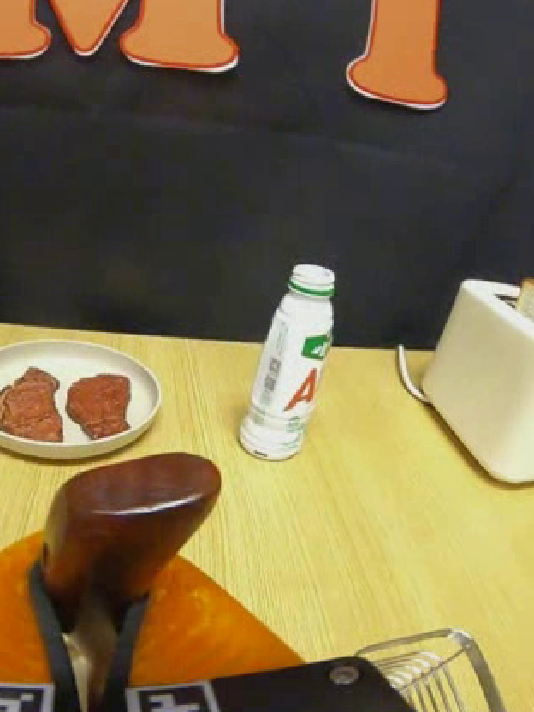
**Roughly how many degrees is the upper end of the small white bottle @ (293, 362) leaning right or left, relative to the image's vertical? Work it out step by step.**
Ends: upper (314, 264); lower (266, 458)
Result: 14° right.

